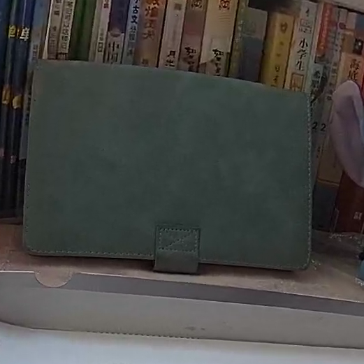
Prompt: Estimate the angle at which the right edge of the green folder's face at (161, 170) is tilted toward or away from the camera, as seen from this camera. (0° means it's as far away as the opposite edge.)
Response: 13° away

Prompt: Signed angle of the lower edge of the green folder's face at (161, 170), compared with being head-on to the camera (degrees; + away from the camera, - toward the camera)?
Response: -14

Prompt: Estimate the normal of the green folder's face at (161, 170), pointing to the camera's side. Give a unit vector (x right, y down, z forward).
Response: x=0.26, y=-0.21, z=-0.94

